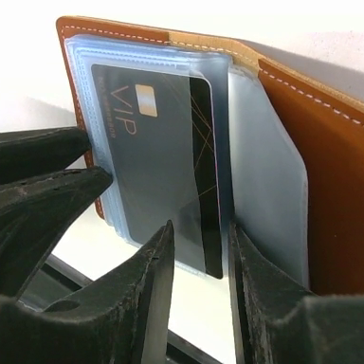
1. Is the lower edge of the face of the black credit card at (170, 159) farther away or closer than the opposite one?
Farther away
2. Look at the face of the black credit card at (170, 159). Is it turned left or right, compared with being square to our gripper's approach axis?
Left
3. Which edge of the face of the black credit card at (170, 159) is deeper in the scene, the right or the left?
The left edge
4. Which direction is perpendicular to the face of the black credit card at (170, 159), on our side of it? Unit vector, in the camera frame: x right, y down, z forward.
x=-0.58, y=0.49, z=-0.65
